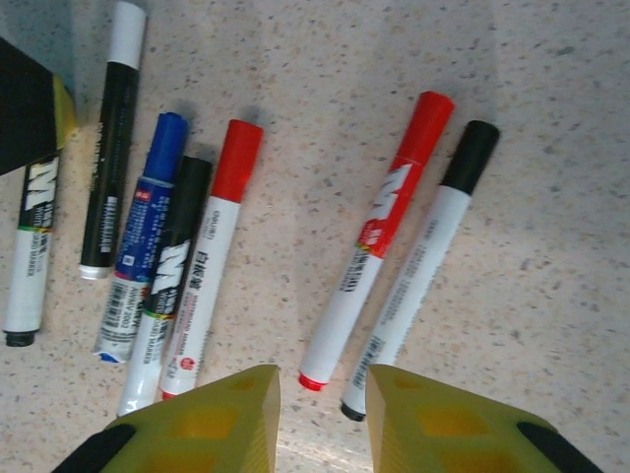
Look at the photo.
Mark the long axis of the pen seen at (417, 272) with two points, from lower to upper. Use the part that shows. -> (345, 415) and (489, 123)
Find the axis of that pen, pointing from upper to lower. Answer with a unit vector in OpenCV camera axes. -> [-0.42, 0.90, 0.07]
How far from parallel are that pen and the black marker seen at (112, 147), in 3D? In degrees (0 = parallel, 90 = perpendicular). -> 17 degrees
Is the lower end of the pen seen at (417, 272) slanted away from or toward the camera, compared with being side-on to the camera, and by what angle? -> 3 degrees away
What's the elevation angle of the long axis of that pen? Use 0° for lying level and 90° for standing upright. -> 0 degrees
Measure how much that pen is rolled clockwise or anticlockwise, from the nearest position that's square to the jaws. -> 27 degrees clockwise
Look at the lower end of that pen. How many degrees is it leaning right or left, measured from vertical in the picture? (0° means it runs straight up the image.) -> 26 degrees left
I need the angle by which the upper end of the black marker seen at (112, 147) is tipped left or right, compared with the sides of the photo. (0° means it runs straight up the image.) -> 8 degrees right
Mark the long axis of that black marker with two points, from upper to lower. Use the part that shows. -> (132, 3) and (94, 279)
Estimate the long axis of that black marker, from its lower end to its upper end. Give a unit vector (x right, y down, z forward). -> [0.15, -0.99, -0.02]
